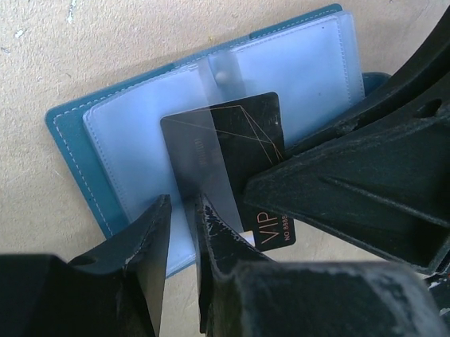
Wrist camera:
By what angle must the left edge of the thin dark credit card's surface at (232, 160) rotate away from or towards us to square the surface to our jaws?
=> Turn it 6 degrees away from us
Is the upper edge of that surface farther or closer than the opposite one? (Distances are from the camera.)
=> Closer
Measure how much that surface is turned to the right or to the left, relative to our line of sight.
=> 13 degrees right
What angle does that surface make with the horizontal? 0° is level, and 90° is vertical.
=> 15 degrees
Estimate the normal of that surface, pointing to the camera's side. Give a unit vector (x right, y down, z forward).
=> x=0.20, y=0.32, z=-0.93
